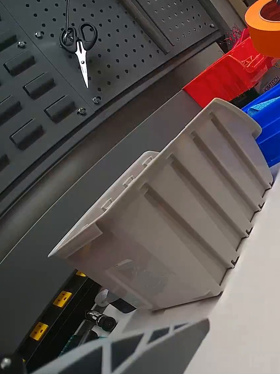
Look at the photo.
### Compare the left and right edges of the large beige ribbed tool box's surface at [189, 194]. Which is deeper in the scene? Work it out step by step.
Normal (right, down, forward): (0.53, -0.28, -0.80)
Result: Right

